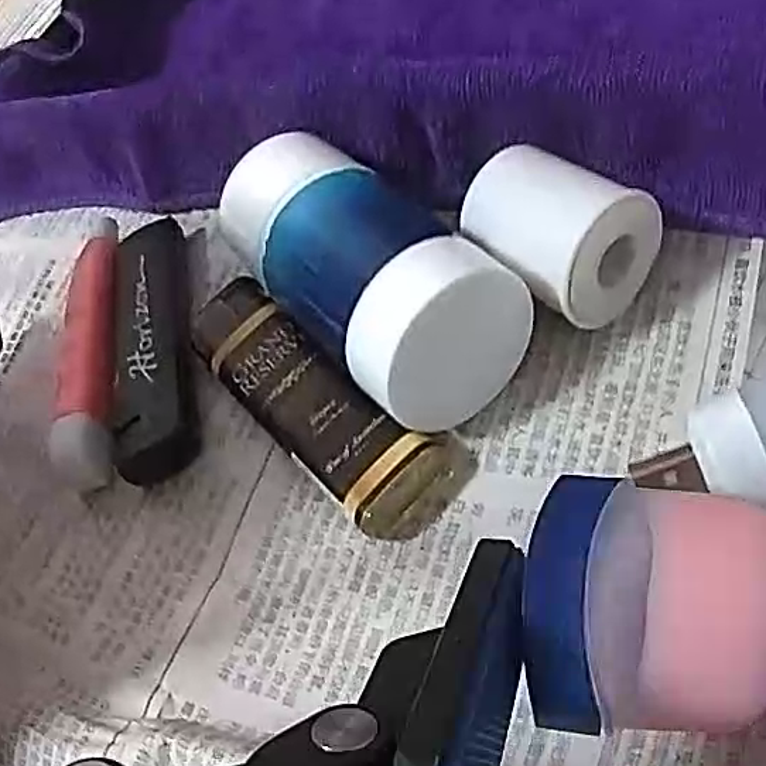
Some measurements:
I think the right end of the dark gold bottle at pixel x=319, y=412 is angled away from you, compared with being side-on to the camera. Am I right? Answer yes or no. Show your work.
Ends: right x=433, y=520; left x=209, y=300
Axis, left to right (right, down, forward): x=0.60, y=0.51, z=-0.62
Result: No
